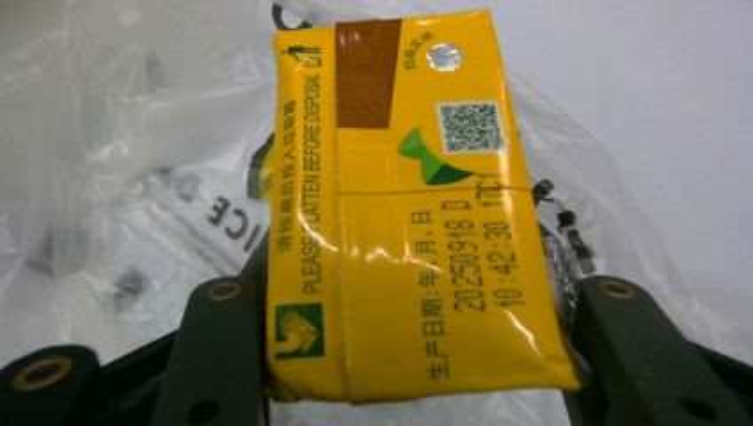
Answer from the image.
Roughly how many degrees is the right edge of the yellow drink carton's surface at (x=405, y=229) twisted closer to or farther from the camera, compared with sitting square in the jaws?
4° closer to the camera.

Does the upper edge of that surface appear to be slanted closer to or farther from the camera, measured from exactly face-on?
Farther from the camera.

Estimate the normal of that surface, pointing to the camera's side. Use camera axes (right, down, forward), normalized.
(-0.06, -0.28, -0.96)

